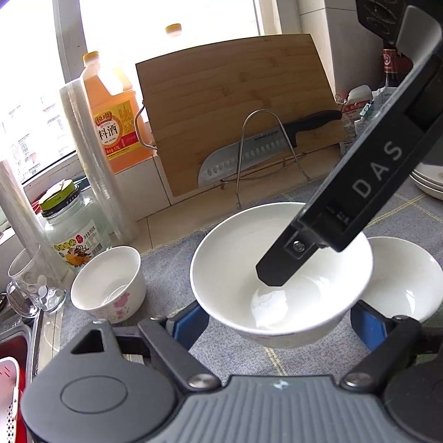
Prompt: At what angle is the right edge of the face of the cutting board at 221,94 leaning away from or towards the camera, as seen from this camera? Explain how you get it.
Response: Normal (right, down, forward): x=0.18, y=0.09, z=-0.98
Result: Away by 11 degrees

